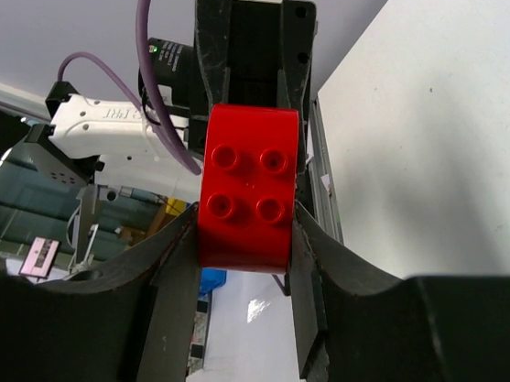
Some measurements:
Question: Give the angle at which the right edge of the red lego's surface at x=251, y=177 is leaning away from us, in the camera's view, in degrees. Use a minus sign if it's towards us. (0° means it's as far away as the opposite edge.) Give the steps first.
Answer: Normal (right, down, forward): x=0.00, y=-0.11, z=-0.99
Result: -1

